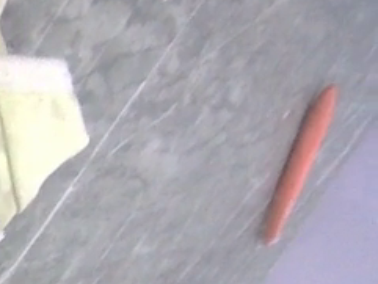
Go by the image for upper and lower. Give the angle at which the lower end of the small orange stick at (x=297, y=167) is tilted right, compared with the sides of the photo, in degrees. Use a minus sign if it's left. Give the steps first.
Ends: lower (x=265, y=244); upper (x=332, y=85)
Result: -23

